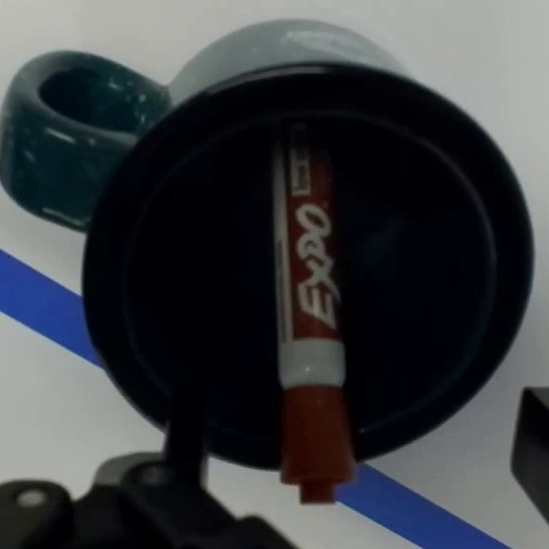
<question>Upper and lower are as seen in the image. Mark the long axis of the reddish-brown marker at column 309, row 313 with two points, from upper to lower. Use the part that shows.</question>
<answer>column 300, row 121 and column 319, row 502</answer>
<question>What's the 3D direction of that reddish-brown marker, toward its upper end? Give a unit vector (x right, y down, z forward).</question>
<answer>[-0.04, -0.93, 0.36]</answer>
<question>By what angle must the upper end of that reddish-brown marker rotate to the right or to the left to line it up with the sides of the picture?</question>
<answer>turn it right by 3°</answer>
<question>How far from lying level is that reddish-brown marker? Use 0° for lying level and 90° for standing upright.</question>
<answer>47°</answer>
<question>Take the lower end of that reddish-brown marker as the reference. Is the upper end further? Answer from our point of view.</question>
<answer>yes</answer>
